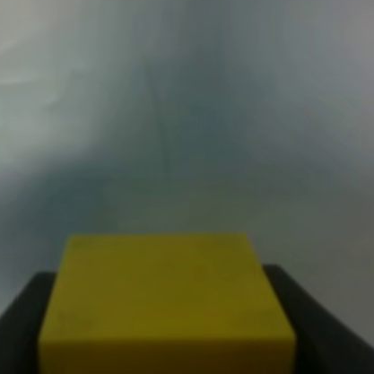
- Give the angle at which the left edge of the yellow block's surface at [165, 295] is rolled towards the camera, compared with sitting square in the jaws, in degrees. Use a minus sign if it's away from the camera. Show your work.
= Normal (right, down, forward): [0.02, -0.93, -0.36]
Line between the fingertips: [0.99, 0.00, 0.13]
Result: -2
